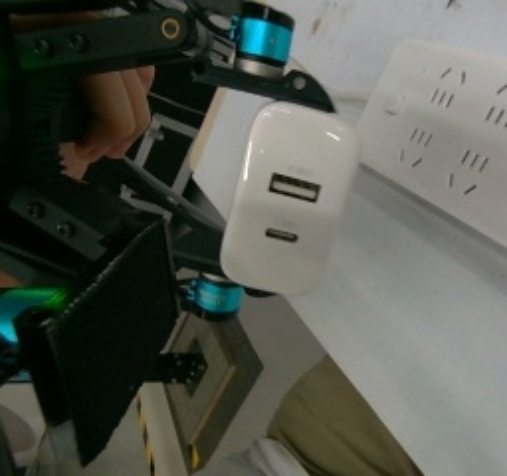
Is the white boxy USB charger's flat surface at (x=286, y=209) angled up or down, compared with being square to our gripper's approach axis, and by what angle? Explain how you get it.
Normal (right, down, forward): [-0.12, 0.33, -0.94]
Fingers: [0.15, -0.31, 0.94]
Result: down by 1 degree

